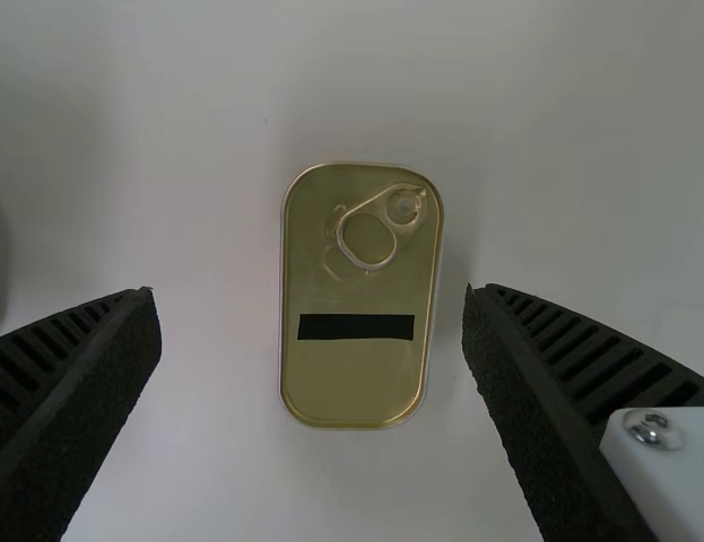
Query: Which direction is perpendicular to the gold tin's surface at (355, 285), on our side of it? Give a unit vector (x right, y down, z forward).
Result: x=0.11, y=0.28, z=-0.95
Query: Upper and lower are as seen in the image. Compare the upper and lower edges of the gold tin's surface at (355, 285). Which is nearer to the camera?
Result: the upper edge
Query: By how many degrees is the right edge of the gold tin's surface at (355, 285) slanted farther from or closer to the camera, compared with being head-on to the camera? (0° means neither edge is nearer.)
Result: 7° farther from the camera
